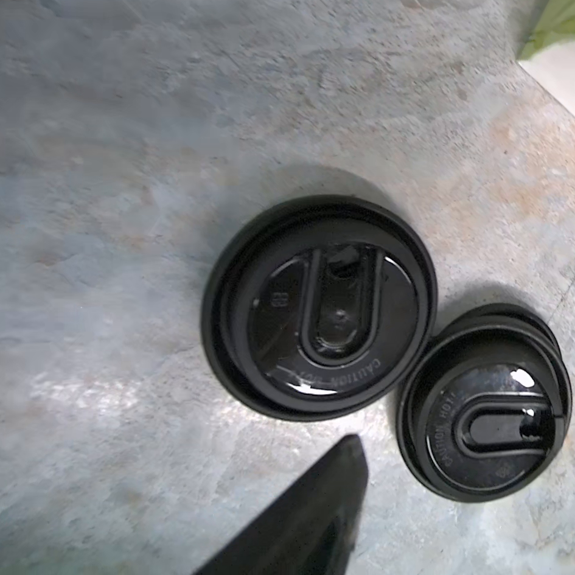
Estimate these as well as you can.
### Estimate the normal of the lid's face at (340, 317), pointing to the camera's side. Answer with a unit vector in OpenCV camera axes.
[0.08, 0.22, -0.97]

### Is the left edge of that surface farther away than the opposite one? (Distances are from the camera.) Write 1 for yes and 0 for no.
0

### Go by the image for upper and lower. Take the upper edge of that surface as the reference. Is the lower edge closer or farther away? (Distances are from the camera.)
farther away

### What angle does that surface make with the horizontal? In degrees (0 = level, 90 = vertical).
5 deg

